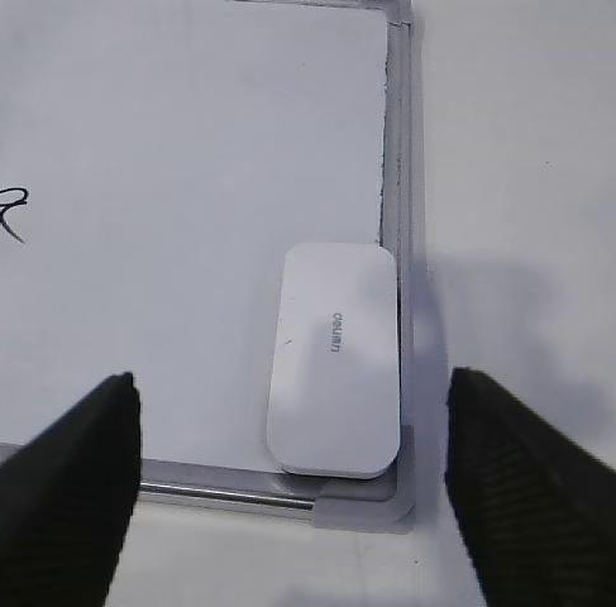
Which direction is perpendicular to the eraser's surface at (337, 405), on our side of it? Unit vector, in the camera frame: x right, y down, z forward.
(-0.01, -0.47, -0.88)
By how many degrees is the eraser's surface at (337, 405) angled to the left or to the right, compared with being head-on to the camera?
right by 2°
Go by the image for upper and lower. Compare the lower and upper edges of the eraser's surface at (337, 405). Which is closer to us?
lower
